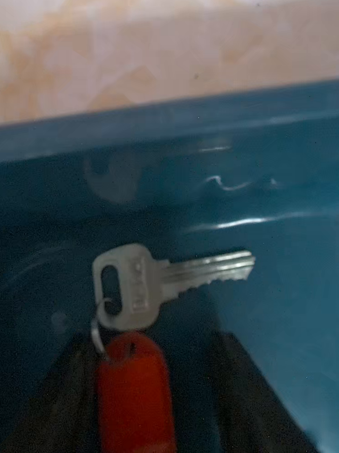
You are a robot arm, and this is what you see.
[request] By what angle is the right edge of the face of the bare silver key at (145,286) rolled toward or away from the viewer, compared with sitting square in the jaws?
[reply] 5 degrees away
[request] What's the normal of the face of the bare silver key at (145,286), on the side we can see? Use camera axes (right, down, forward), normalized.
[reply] x=0.15, y=-0.05, z=-0.99
